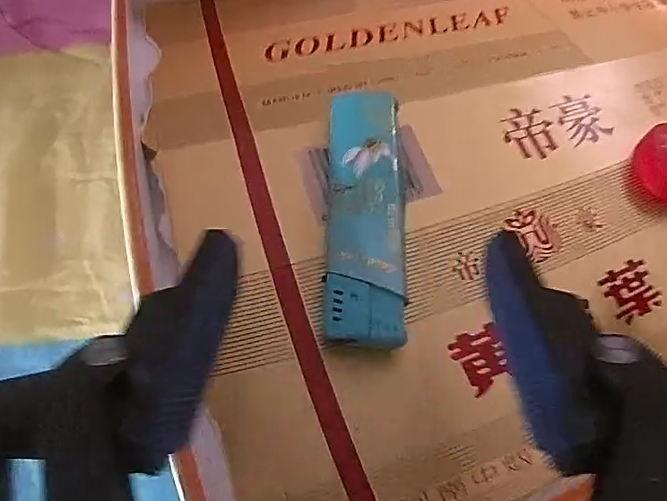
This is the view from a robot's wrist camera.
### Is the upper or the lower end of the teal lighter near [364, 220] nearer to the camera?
Lower.

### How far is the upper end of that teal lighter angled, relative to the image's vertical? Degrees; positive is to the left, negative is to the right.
0

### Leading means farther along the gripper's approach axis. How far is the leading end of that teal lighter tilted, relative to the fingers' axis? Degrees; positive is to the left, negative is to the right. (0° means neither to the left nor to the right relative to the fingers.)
0

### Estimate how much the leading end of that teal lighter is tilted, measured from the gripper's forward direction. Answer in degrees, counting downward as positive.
-35

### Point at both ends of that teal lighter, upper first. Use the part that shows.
[364, 91] and [364, 348]

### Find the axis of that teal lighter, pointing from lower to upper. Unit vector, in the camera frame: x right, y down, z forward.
x=0.03, y=-0.91, z=0.40

